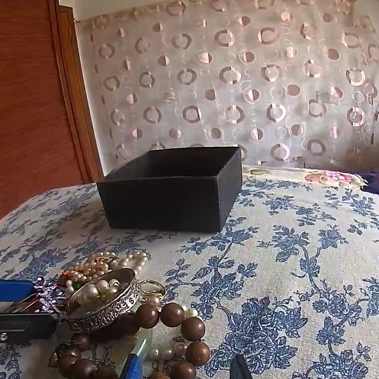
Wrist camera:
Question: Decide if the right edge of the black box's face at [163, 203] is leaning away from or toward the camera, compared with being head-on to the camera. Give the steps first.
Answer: Normal (right, down, forward): x=-0.31, y=0.37, z=-0.87
Result: toward

